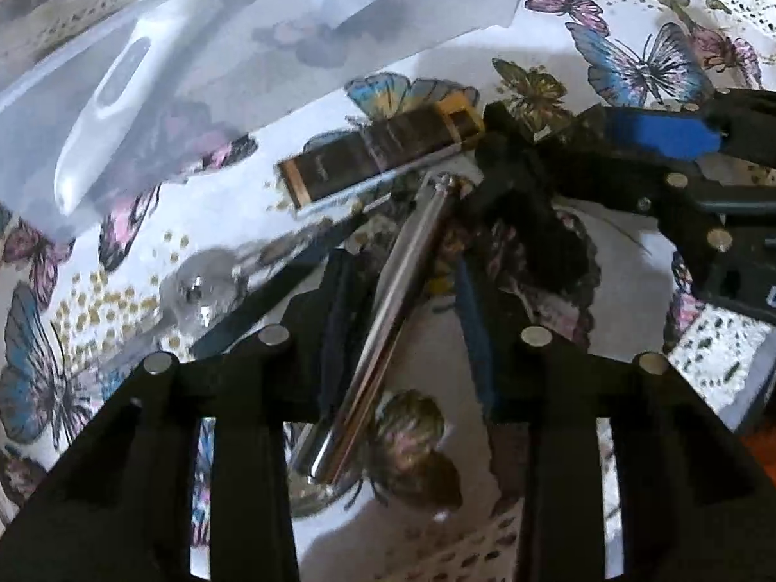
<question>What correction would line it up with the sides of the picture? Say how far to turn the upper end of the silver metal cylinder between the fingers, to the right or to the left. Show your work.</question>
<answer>Ends: upper (x=442, y=171); lower (x=320, y=486)
Result: turn it to the left by 21°</answer>
